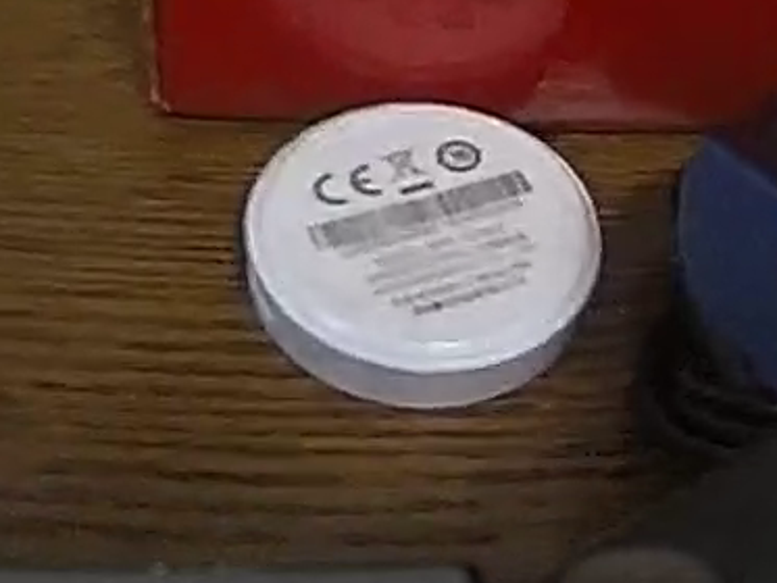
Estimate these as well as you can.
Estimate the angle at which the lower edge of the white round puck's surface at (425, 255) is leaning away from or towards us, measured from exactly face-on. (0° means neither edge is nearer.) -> Towards by 38 deg.
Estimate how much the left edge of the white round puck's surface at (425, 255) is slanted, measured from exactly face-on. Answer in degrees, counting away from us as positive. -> -7
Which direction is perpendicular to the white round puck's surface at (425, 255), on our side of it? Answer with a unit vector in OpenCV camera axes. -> (0.09, -0.59, -0.80)
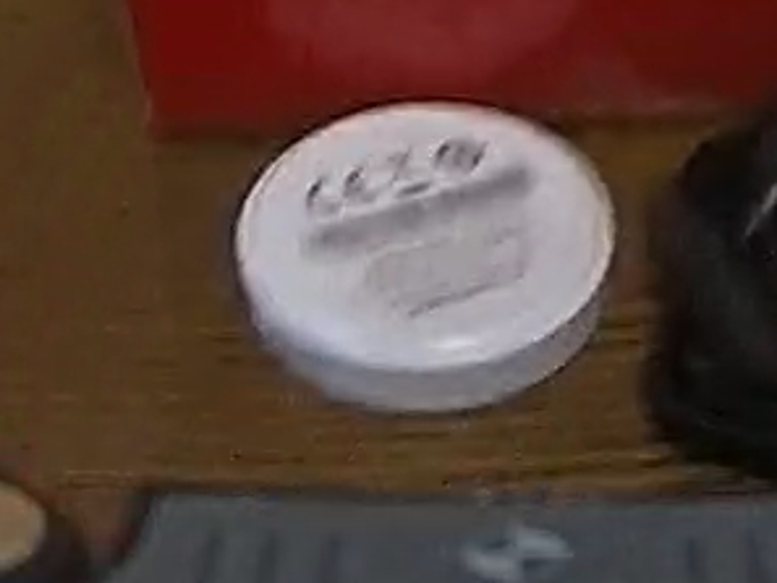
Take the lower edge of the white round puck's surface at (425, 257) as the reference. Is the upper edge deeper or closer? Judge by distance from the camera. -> Deeper.
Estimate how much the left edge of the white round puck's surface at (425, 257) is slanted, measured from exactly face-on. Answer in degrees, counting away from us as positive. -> 2
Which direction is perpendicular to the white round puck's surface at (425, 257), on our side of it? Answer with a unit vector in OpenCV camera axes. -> (-0.04, -0.64, -0.77)
